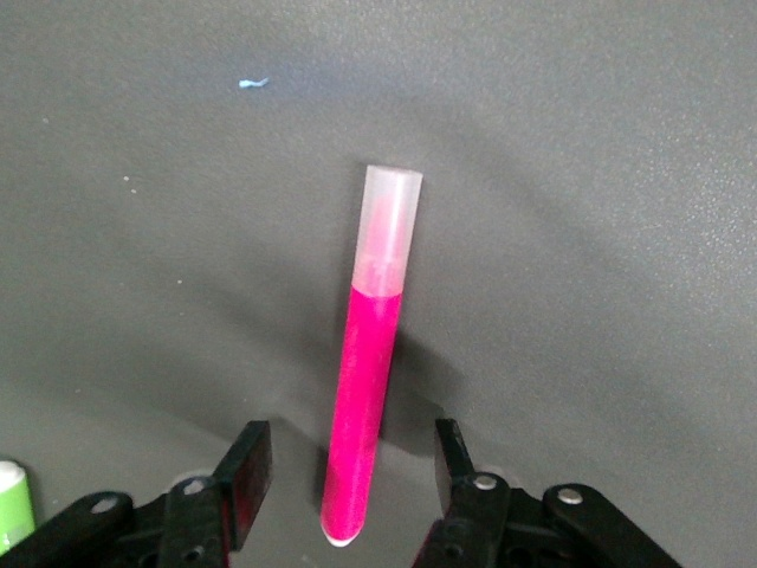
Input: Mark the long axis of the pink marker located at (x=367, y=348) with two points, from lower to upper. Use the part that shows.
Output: (x=339, y=546) and (x=393, y=168)
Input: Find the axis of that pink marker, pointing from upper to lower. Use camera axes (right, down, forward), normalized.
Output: x=-0.14, y=0.95, z=0.28
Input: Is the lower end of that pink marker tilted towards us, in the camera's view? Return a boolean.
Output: False
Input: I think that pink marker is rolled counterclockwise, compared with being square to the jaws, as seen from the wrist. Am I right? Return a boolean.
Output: False
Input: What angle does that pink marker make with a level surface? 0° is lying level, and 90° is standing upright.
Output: 2°
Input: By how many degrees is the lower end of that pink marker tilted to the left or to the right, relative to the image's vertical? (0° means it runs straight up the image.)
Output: To the left by 8°
